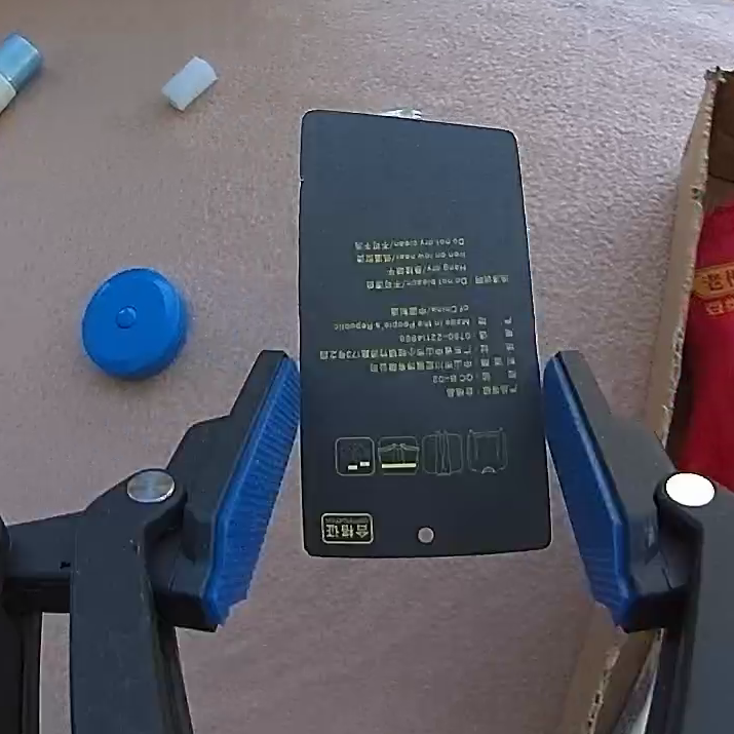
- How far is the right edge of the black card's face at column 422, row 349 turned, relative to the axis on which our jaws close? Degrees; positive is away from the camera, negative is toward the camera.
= 1
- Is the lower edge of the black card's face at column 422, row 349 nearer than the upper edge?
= yes
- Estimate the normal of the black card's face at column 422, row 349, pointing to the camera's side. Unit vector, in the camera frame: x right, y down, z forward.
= [-0.06, -0.17, -0.98]
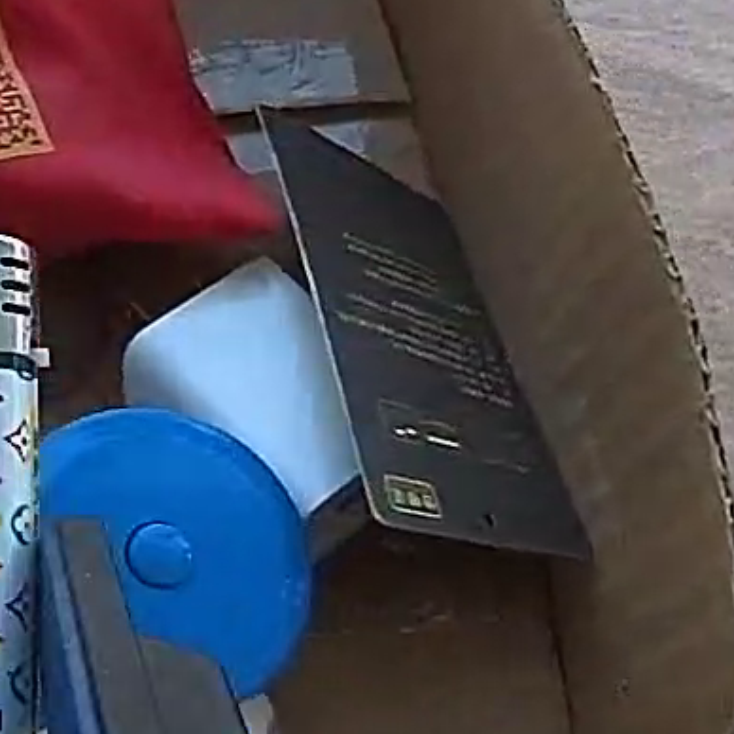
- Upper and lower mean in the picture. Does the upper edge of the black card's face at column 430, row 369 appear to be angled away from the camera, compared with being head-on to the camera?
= yes
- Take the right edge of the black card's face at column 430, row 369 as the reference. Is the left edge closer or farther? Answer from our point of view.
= closer
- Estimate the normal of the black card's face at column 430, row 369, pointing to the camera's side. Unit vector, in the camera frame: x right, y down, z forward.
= [0.60, -0.60, -0.52]
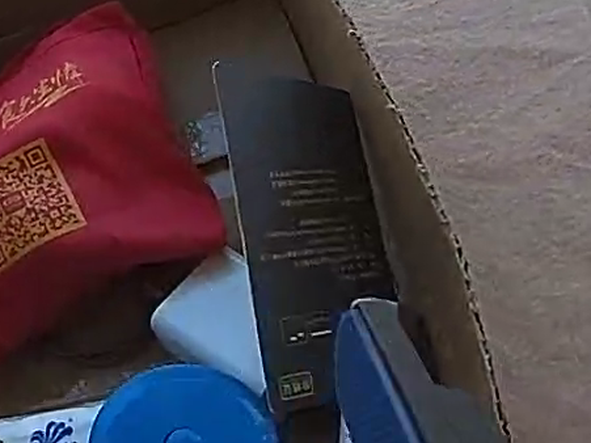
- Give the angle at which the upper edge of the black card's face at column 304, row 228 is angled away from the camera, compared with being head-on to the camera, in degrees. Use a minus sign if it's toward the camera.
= 16
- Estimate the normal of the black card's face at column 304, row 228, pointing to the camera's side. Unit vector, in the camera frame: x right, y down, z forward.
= [0.55, -0.24, -0.80]
